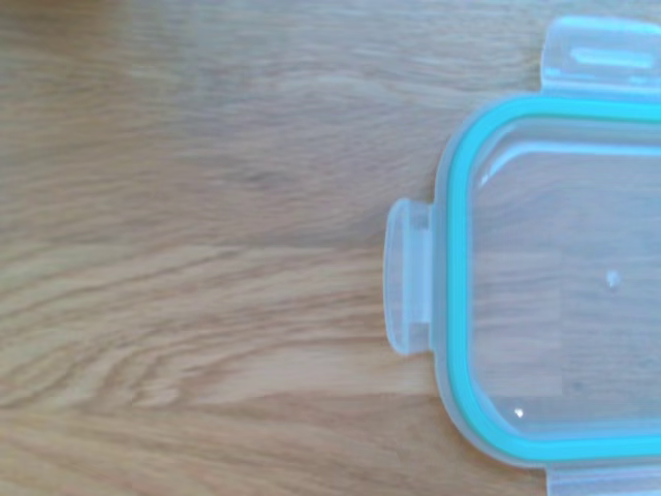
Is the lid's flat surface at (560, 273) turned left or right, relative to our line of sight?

right

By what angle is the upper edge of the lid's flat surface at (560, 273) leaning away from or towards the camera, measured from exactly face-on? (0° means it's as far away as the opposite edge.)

1° away

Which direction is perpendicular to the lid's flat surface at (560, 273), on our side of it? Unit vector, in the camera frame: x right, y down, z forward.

[0.19, -0.05, -0.98]

